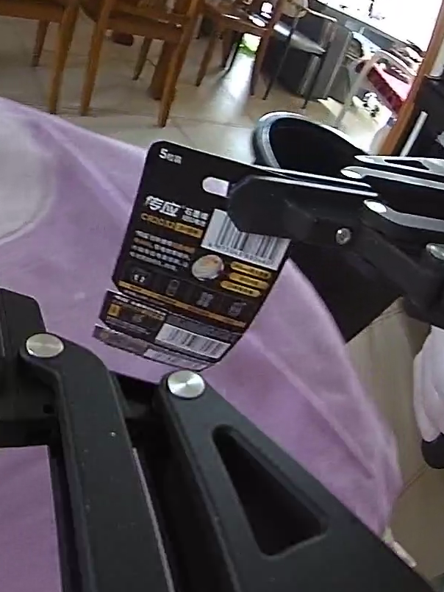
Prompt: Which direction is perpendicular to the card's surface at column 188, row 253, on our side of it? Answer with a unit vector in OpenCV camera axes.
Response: x=-0.04, y=0.54, z=-0.84

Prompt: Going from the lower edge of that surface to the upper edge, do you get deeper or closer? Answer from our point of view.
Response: closer

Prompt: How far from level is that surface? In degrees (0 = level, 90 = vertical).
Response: 78°

